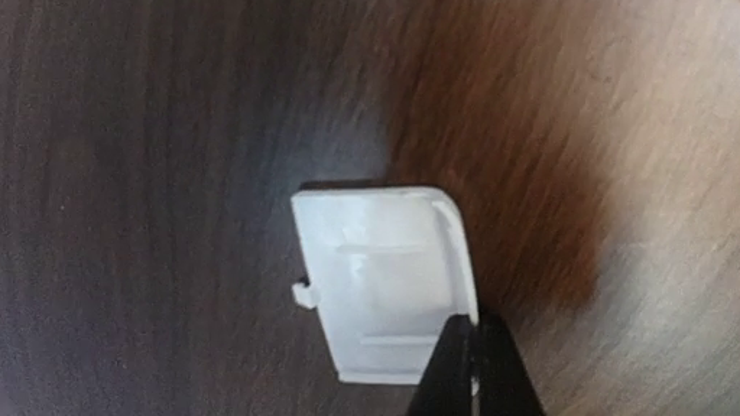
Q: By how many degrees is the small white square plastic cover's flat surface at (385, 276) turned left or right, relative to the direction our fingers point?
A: 5 degrees left
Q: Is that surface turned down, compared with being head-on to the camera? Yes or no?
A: Yes
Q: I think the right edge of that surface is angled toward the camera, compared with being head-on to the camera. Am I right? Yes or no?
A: Yes
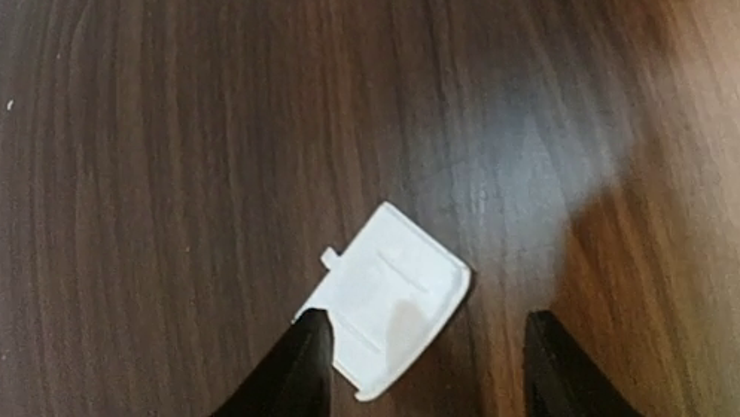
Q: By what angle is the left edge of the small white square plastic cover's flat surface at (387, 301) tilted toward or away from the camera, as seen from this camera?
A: 21 degrees away
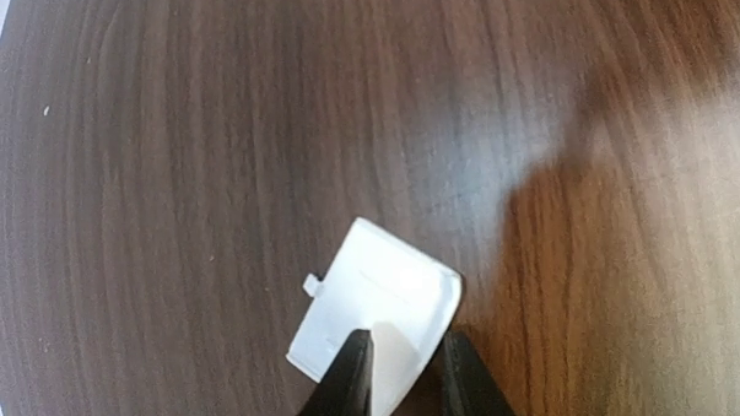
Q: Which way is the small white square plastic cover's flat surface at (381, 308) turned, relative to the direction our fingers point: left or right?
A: Left
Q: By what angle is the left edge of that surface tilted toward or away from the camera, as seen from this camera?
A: 23 degrees away
